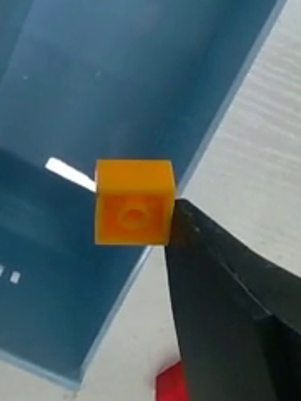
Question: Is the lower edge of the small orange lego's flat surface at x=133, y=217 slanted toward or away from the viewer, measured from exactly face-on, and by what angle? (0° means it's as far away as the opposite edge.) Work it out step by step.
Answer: Normal (right, down, forward): x=-0.08, y=0.41, z=-0.91
Result: 26 degrees away

